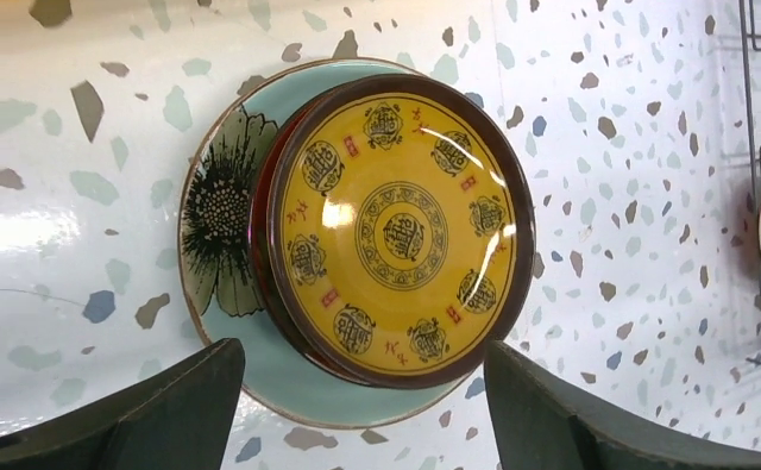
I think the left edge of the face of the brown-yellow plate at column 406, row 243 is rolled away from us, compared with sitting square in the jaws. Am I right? No.
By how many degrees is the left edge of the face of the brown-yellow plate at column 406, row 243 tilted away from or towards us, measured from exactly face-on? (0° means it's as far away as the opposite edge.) Towards us by 31°.
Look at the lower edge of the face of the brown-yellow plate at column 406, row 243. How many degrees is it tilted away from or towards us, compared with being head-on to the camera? Towards us by 4°.
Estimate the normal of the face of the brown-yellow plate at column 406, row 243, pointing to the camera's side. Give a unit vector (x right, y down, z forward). [0.47, -0.08, -0.88]
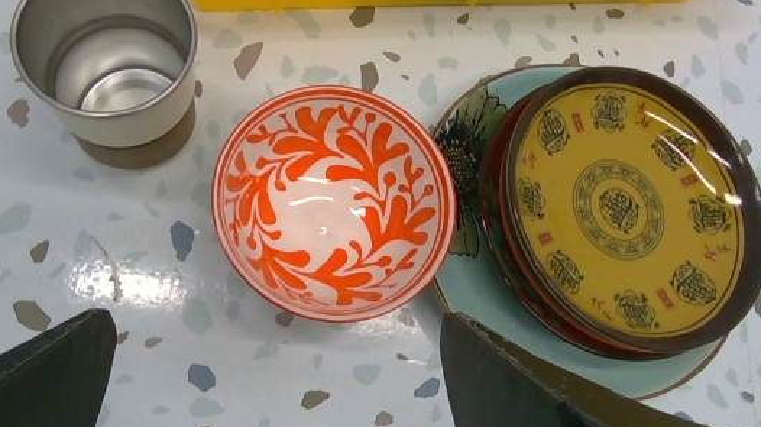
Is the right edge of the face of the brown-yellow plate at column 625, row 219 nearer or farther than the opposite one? Farther.
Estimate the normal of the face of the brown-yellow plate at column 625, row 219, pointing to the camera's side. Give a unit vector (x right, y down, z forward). [0.31, -0.29, -0.91]
